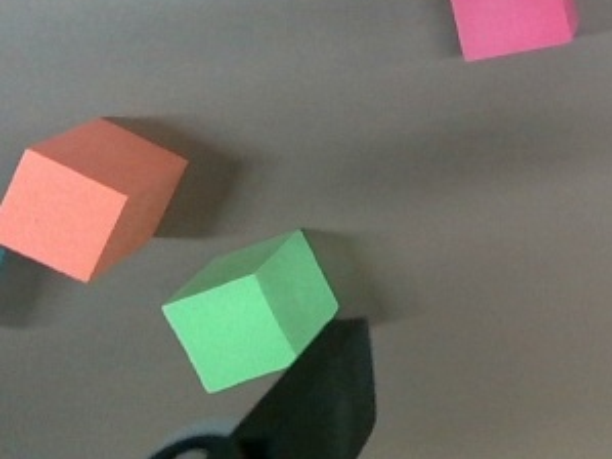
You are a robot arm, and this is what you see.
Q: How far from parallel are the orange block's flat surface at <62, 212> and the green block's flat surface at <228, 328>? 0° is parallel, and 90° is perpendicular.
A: 1°
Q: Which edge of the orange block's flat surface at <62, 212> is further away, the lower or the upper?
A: the lower edge
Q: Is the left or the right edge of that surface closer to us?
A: the right edge
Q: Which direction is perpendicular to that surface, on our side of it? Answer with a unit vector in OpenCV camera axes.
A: [-0.36, 0.38, -0.85]
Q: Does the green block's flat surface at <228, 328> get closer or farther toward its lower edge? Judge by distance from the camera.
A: farther
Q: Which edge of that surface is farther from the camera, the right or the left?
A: the left edge
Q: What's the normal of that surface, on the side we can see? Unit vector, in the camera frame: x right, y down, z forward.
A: [-0.36, 0.36, -0.86]
